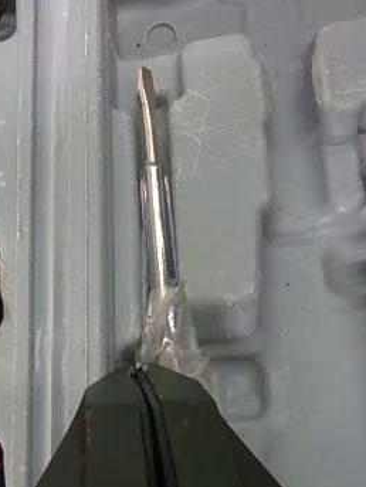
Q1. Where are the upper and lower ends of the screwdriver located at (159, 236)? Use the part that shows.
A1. (148, 66) and (169, 391)

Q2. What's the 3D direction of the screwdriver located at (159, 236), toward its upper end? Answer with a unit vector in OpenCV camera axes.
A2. [-0.08, -0.88, 0.46]

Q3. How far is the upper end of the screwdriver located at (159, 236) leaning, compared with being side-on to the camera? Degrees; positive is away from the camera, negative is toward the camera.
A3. 31

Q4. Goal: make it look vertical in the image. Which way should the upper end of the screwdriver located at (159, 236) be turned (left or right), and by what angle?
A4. Turn it right by 4 degrees

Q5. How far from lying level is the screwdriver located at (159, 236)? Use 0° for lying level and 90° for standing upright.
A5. 4 degrees

